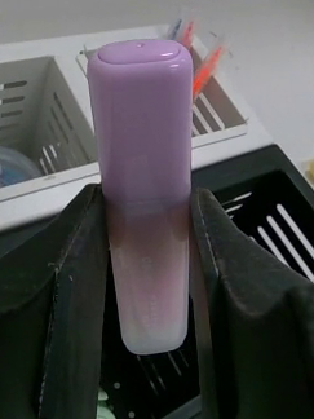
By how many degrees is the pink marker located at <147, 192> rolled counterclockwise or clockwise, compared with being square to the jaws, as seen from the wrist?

1 deg CCW

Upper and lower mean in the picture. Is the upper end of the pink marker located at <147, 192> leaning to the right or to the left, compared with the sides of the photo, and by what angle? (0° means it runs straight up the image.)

4 deg left

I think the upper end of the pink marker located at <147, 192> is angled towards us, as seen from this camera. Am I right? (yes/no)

Yes

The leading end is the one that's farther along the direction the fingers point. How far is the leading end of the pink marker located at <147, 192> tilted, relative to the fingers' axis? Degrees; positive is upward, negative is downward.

75

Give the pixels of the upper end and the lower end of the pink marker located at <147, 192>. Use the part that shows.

<136, 40> and <158, 352>

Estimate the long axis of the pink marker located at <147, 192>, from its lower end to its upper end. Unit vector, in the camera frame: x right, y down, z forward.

(-0.04, -0.72, -0.69)

